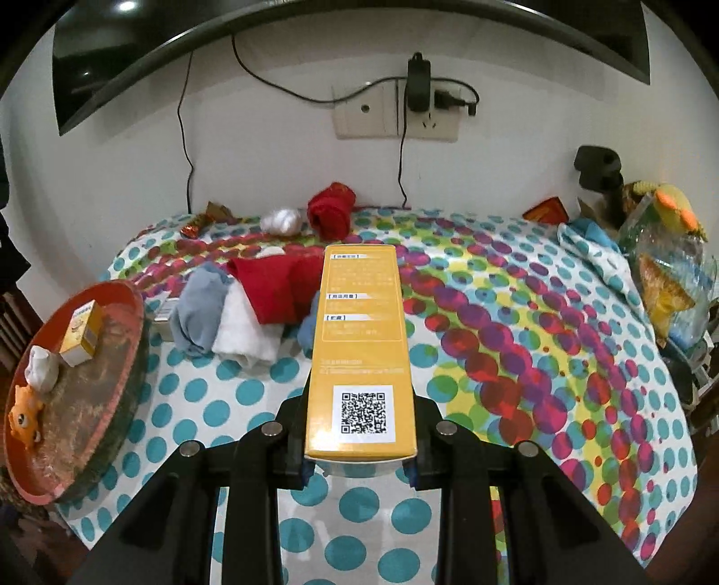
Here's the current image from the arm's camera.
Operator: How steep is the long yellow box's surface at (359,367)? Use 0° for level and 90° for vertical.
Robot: 8 degrees
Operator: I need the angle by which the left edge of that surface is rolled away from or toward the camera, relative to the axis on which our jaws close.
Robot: 2 degrees away
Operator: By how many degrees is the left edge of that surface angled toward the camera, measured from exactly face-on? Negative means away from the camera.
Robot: -1
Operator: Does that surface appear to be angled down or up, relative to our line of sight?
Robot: Up
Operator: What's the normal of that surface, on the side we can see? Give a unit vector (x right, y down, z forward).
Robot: x=-0.02, y=-0.65, z=-0.76
